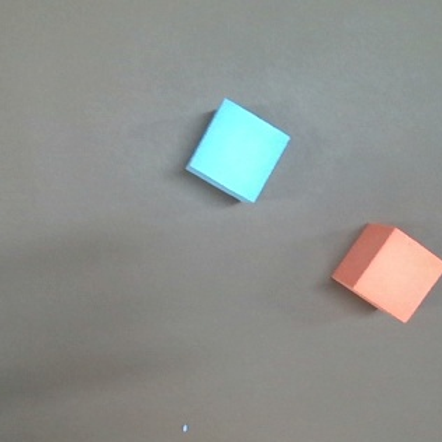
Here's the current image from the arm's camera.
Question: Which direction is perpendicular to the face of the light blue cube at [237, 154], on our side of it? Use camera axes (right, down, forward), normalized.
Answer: (0.14, 0.09, -0.99)

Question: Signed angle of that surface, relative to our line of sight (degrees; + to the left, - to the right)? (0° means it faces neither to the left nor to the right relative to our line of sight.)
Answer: -9

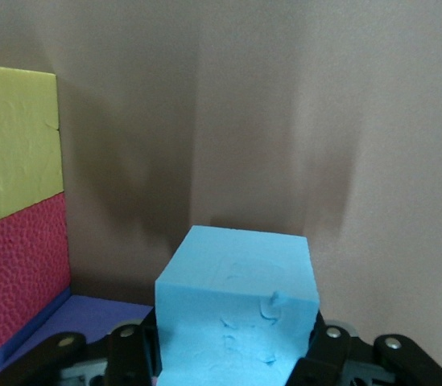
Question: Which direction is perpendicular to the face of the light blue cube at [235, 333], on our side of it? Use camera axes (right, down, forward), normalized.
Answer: (-0.12, 0.21, -0.97)

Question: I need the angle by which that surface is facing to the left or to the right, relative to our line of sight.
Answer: to the left by 5°

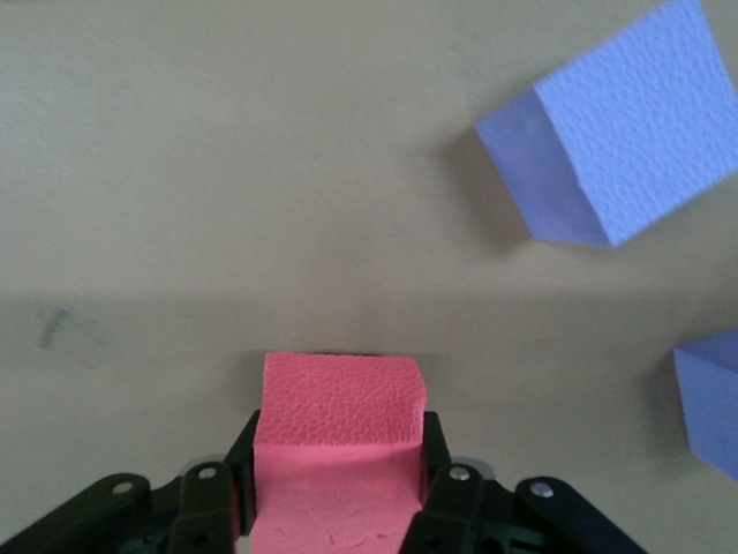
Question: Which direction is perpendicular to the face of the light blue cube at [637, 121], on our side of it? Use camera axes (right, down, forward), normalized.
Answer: (0.08, 0.13, -0.99)

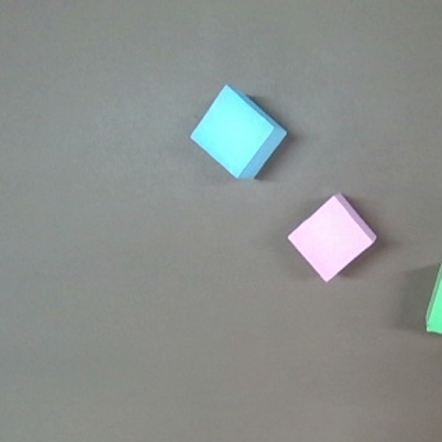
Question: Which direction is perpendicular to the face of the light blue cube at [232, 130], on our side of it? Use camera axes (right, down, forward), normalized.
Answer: (-0.31, 0.09, -0.95)

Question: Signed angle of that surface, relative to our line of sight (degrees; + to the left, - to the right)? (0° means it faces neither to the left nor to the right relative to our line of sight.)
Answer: 17

